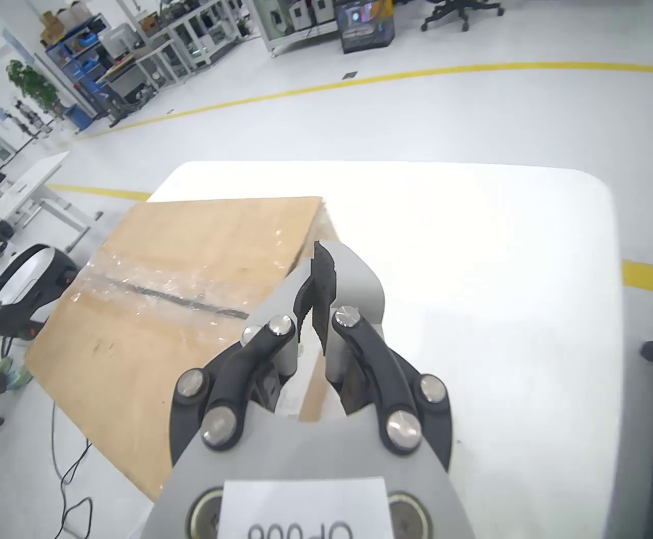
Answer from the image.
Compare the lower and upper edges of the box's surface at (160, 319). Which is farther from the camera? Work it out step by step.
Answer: Normal (right, down, forward): [-0.31, -0.46, -0.83]
Result: upper
